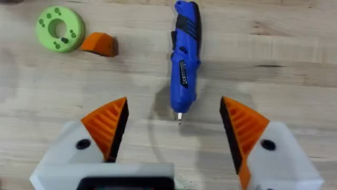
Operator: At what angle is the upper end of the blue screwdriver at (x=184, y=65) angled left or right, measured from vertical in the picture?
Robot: right by 5°
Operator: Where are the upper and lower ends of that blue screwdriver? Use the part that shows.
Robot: (x=190, y=1) and (x=179, y=125)
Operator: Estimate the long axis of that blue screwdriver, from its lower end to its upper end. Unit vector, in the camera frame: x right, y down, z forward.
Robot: x=0.08, y=-1.00, z=-0.03
